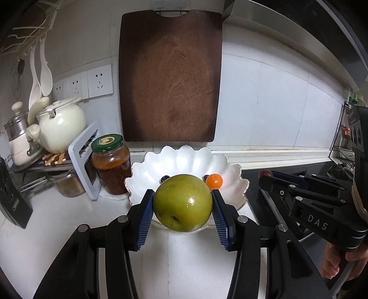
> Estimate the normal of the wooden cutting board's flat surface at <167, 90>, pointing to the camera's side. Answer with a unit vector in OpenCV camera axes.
[0.06, 0.47, -0.88]
